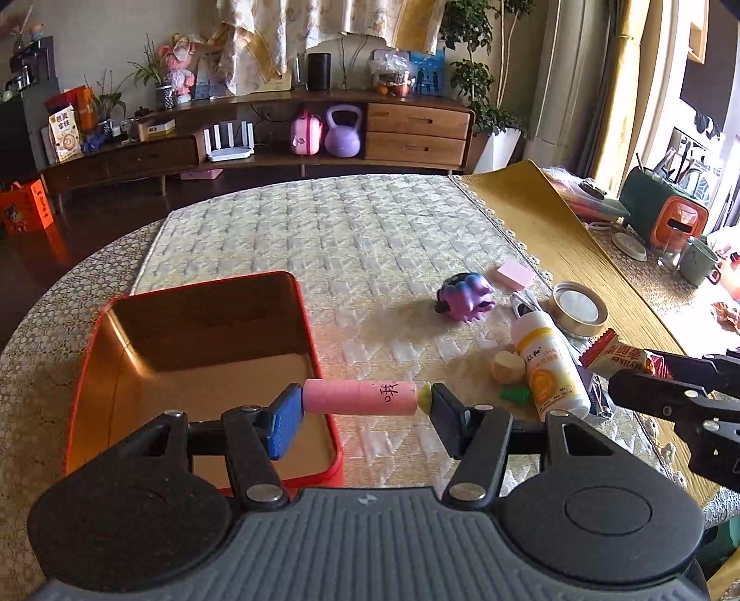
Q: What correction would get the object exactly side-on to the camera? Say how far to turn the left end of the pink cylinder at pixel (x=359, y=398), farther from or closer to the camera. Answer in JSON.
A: {"turn": "none", "degrees": 0}
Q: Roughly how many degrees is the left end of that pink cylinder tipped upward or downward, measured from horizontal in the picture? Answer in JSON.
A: {"direction": "up", "degrees": 3}
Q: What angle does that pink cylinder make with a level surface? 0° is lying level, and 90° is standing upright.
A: 1 degree
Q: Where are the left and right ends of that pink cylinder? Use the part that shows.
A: (x=302, y=394) and (x=417, y=399)
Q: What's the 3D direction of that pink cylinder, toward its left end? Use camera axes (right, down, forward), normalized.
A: x=-1.00, y=-0.05, z=-0.02
